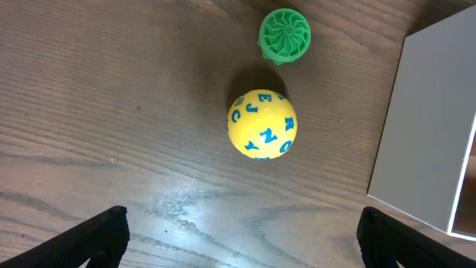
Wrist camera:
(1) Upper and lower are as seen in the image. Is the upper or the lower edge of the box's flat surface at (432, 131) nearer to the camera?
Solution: The lower edge.
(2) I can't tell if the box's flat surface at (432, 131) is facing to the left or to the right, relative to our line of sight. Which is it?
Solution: To the left.
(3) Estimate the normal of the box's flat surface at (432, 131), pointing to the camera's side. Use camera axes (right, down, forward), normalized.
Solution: [-0.97, -0.23, -0.04]
